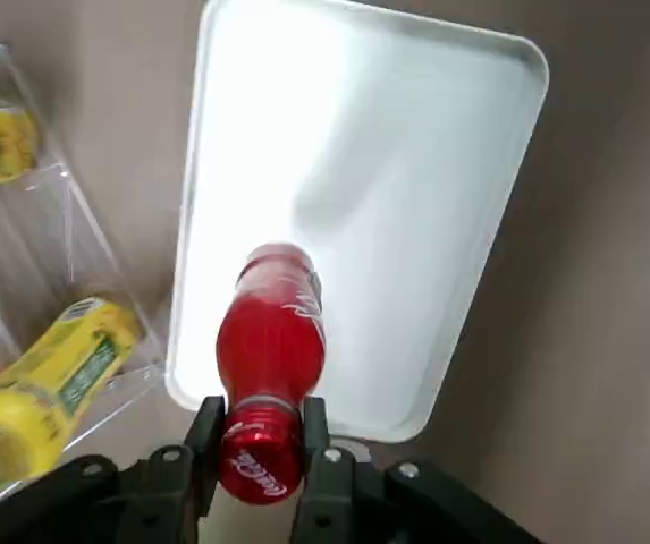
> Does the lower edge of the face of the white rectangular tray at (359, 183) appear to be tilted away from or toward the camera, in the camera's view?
Away from the camera.
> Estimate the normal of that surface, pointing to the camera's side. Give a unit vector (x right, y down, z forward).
x=0.04, y=0.34, z=-0.94
